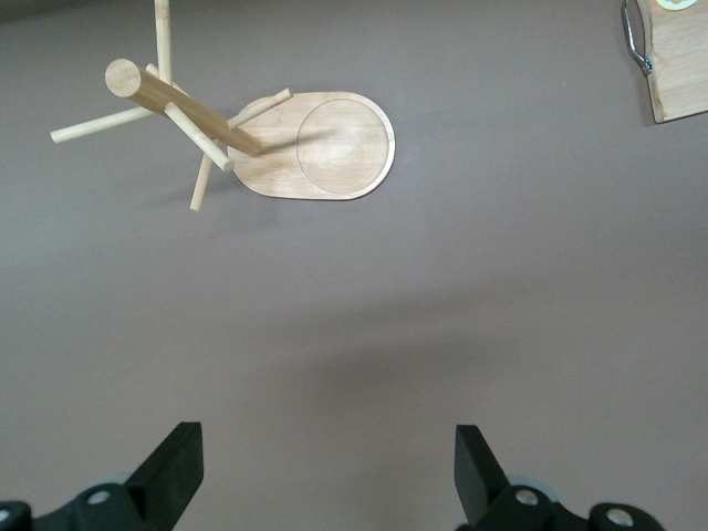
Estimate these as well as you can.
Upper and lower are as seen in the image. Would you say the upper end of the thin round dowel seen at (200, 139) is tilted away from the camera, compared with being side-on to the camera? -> yes
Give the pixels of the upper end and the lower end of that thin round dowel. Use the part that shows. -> (166, 105) and (231, 170)
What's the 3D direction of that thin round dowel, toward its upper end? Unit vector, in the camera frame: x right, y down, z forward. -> x=-0.68, y=-0.67, z=0.28
